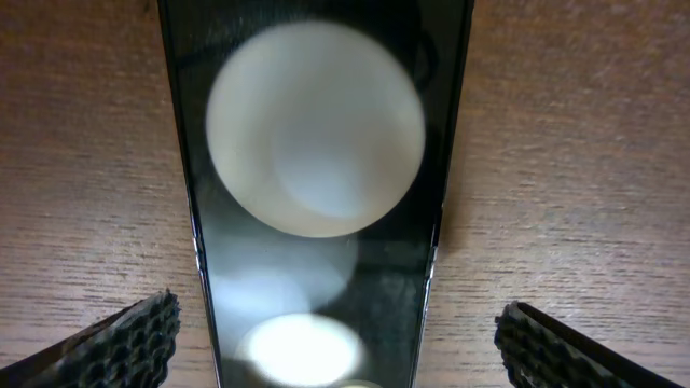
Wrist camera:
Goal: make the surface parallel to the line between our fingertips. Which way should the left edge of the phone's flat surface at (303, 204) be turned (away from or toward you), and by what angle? 0°
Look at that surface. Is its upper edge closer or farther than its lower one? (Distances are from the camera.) closer
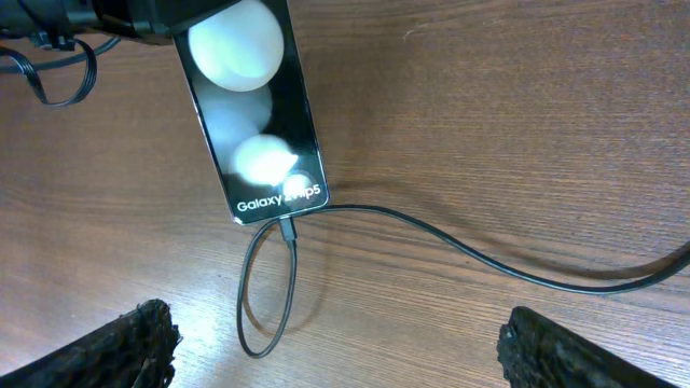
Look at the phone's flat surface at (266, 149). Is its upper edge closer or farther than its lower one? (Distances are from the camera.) closer
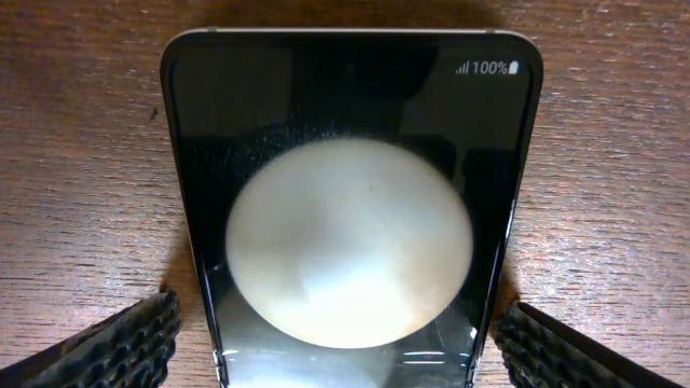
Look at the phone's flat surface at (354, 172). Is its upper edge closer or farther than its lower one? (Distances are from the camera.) closer
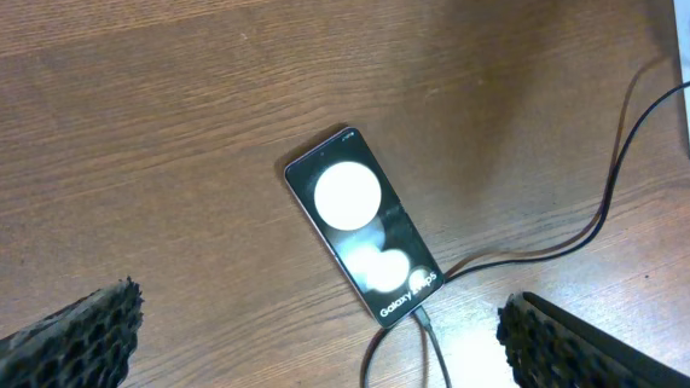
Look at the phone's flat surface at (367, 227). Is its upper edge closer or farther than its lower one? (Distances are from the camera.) closer
